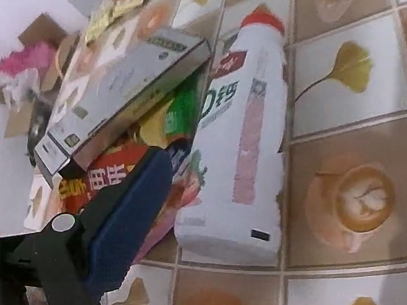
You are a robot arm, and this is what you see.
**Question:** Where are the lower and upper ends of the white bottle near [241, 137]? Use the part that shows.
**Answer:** [226, 262] and [262, 11]

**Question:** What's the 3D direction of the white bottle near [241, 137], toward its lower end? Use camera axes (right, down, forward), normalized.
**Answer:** x=-0.19, y=0.88, z=-0.45

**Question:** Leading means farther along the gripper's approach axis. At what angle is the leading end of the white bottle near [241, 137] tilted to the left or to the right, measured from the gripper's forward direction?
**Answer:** to the right by 1 deg

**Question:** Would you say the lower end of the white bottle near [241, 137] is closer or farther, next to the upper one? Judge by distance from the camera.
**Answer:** closer

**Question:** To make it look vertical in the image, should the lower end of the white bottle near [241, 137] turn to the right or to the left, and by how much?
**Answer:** turn it to the right by 8 deg

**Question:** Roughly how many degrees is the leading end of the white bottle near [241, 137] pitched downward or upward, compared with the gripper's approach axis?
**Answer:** upward by 30 deg

